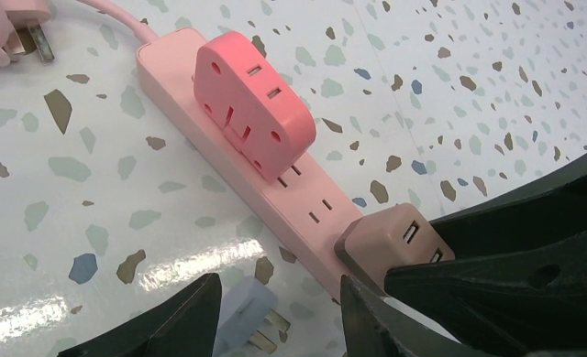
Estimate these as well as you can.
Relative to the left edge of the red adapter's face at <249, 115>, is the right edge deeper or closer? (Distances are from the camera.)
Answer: closer
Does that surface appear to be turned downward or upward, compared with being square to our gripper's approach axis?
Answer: down
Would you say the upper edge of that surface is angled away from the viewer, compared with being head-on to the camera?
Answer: no
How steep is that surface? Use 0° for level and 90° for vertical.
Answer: 85 deg
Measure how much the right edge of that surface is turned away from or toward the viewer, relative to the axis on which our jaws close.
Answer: toward by 43 deg
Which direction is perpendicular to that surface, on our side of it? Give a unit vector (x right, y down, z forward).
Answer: [-0.68, 0.58, -0.44]
